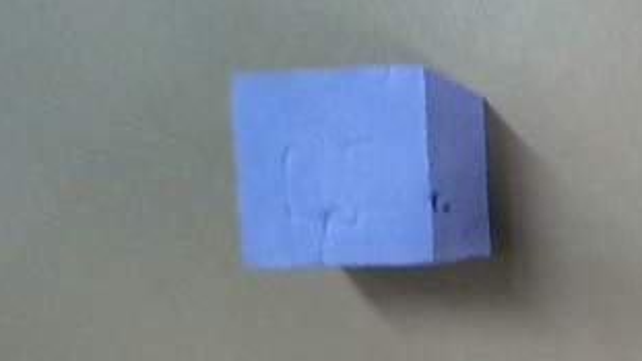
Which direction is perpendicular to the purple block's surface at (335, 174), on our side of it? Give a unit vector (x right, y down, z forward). [-0.48, -0.06, -0.87]
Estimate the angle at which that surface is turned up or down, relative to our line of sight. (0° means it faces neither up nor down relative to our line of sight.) 5 degrees up
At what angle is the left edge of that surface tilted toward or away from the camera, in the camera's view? 28 degrees away
